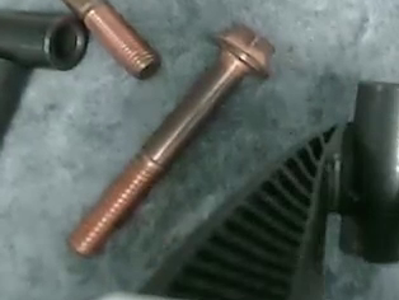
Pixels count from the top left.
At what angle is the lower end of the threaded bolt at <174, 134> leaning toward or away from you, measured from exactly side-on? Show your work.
Ends: lower <76, 251>; upper <258, 34>
Axis, upper to lower (right, down, forward): (-0.60, 0.79, 0.09)
Result: 5 deg away.
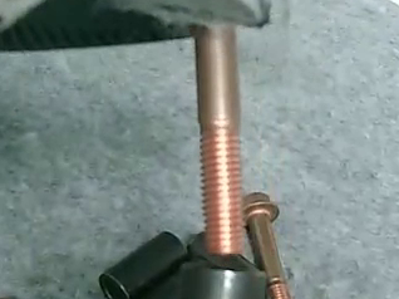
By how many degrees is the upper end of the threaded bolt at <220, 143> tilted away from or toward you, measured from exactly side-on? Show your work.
Ends: upper <216, 25>; lower <224, 254>
Axis, lower to upper (right, down, forward): (-0.03, -0.99, 0.13)
Result: 9 deg away.
